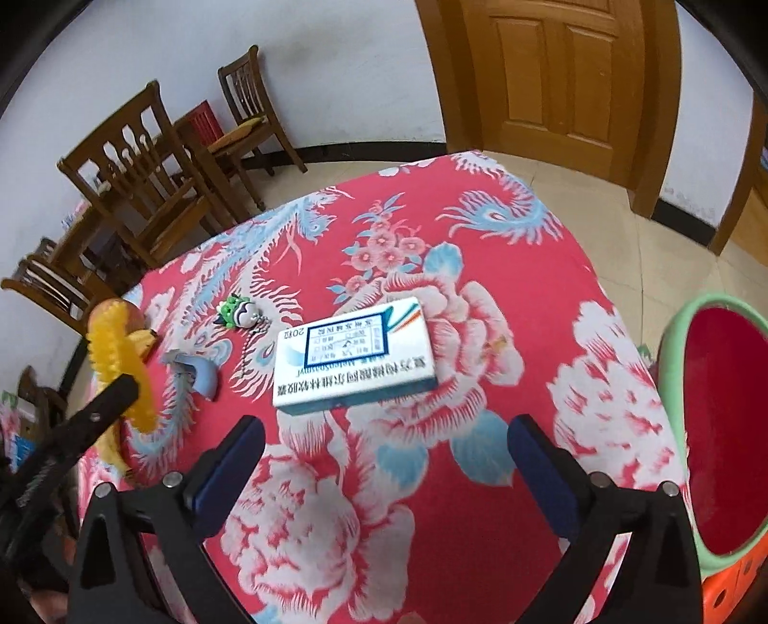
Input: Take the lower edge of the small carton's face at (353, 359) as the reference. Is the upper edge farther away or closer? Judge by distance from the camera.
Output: Farther away.
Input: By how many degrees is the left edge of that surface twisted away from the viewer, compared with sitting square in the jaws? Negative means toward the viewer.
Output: 14
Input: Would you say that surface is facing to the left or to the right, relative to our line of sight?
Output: To the left.
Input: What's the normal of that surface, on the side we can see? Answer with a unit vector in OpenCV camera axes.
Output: x=-0.23, y=-0.56, z=-0.79
